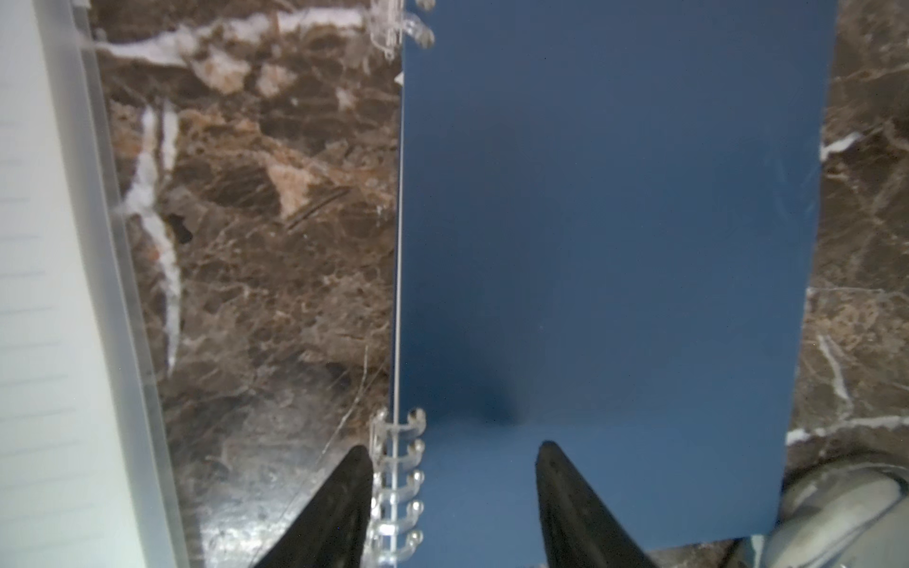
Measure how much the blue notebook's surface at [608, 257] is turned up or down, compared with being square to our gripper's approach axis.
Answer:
up by 22°
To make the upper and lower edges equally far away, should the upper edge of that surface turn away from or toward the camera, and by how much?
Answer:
turn it away from the camera by 2°
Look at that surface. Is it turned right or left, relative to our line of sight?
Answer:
right
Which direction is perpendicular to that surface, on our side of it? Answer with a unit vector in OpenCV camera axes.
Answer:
x=0.18, y=0.09, z=-0.98
